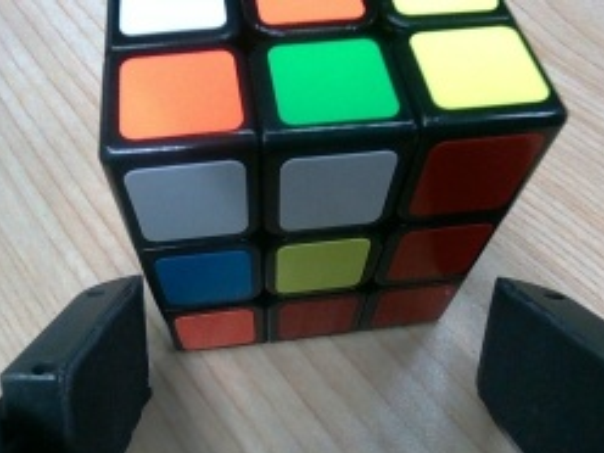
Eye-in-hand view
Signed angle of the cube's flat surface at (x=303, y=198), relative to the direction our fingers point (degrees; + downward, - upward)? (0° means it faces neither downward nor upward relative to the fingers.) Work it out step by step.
Normal (right, down, forward): [0.15, 0.80, -0.59]
Fingers: [-0.08, -0.19, 0.98]
Result: 42
